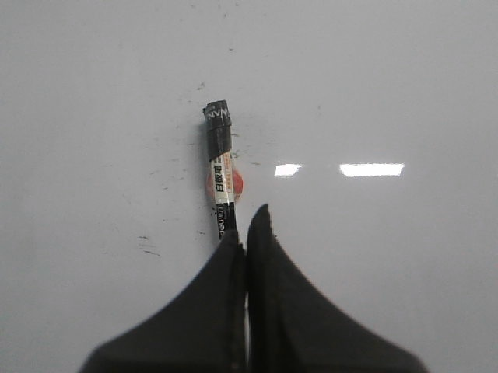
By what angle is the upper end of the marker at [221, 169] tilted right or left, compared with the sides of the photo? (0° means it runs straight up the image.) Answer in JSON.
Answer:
{"direction": "left", "degrees": 5}
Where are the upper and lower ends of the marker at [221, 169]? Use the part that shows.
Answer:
[216, 101] and [227, 238]
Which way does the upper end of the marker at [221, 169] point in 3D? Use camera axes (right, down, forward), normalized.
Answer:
[-0.08, -1.00, -0.04]
